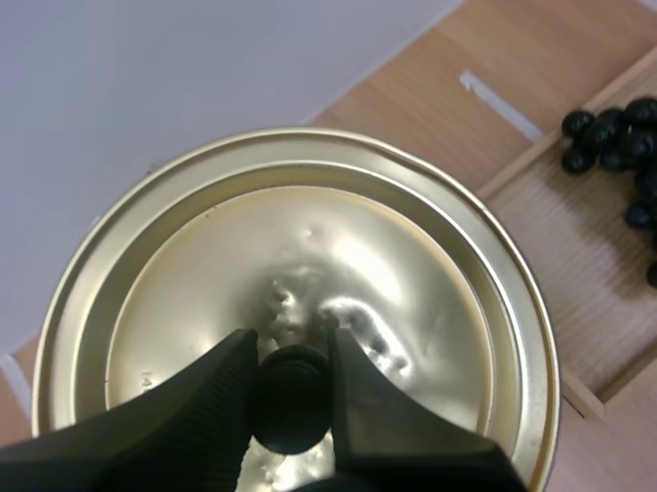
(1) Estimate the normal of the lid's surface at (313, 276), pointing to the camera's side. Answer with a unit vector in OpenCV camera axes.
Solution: (-0.06, -0.06, -1.00)
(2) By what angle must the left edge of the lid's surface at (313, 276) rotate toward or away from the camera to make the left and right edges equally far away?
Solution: Turn it toward the camera by 6°.
